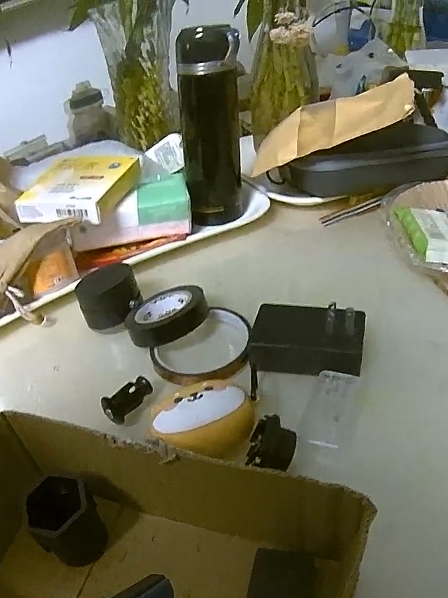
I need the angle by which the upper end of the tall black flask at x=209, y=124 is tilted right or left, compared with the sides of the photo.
3 degrees left
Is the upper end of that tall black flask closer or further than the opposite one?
closer
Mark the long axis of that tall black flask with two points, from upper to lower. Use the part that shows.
x=205, y=26 and x=216, y=224
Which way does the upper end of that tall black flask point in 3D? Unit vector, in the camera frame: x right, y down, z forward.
x=-0.10, y=-0.82, z=-0.56
